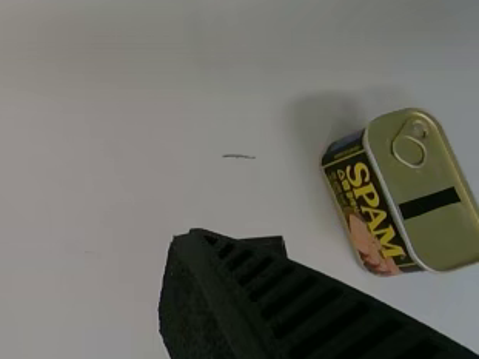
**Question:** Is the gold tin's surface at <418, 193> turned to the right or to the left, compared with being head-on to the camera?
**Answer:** To the right.

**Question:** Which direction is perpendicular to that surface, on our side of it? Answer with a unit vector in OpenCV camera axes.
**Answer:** [0.38, -0.17, -0.91]

